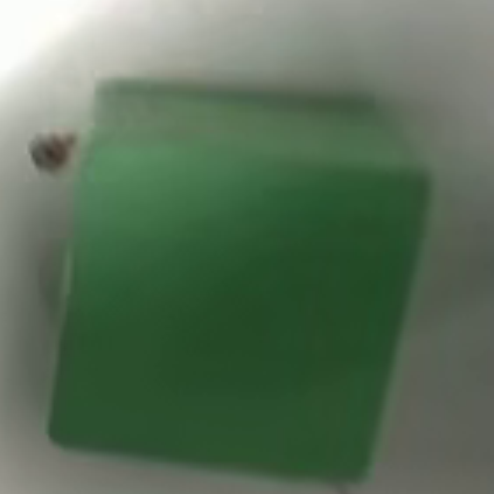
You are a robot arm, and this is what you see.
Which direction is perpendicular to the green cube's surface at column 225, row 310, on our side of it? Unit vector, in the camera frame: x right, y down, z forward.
(0.09, 0.31, -0.95)
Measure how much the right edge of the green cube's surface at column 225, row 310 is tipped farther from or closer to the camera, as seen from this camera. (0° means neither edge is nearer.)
4 degrees farther.
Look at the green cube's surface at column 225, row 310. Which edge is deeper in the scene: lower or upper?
Lower.
